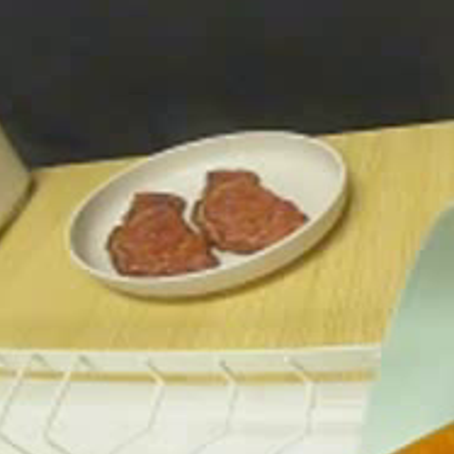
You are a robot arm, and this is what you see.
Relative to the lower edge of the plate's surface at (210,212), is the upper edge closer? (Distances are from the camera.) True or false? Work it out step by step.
Normal (right, down, forward): [-0.30, -0.79, -0.53]
Result: False.
